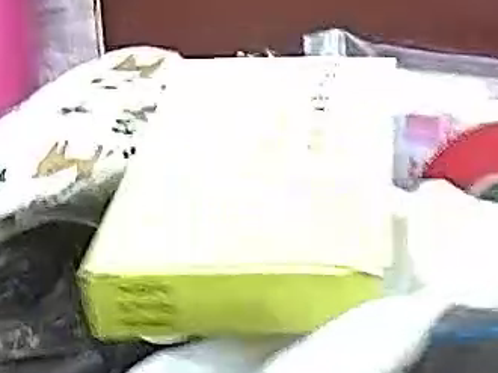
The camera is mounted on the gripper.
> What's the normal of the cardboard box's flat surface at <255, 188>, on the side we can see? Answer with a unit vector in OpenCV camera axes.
[-0.12, -0.84, -0.52]
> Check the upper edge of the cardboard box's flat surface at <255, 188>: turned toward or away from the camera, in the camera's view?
away from the camera
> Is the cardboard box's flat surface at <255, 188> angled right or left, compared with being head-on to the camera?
left
